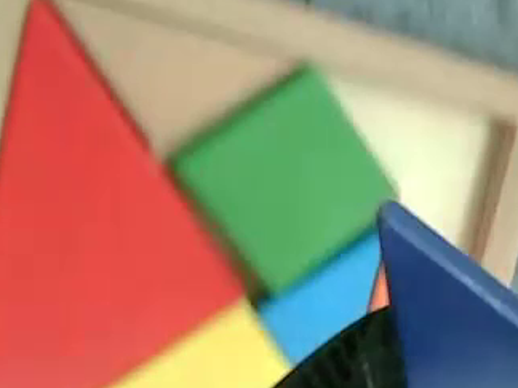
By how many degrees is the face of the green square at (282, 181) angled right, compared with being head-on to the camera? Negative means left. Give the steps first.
Normal (right, down, forward): (0.12, 0.13, -0.98)
Result: 9
